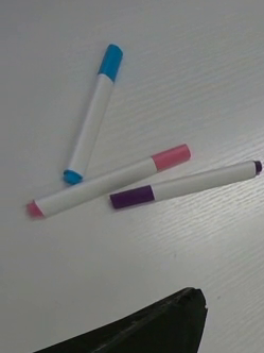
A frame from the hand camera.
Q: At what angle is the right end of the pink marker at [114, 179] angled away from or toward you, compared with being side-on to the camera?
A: away by 4 degrees
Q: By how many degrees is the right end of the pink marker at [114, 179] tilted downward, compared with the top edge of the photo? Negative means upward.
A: -22
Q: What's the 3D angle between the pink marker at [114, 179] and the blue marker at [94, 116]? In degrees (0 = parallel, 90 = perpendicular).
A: 49 degrees
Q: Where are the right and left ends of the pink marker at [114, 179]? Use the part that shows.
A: [189, 150] and [29, 213]
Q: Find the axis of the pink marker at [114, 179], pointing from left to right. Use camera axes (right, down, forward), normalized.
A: x=0.90, y=-0.42, z=0.10
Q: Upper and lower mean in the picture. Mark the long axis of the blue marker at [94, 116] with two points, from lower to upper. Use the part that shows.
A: [72, 184] and [117, 46]
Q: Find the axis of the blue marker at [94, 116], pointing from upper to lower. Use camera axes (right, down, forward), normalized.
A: x=-0.26, y=0.91, z=-0.33
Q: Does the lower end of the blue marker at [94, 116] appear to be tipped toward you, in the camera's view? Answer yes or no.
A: yes
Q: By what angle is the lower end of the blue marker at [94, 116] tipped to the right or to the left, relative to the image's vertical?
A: left by 18 degrees
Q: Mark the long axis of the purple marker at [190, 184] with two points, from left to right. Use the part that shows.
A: [111, 203] and [262, 167]
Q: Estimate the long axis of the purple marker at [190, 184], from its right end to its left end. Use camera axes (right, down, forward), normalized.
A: x=-0.96, y=0.26, z=-0.05
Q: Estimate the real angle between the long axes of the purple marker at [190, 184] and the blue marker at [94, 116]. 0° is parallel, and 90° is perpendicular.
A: 60 degrees
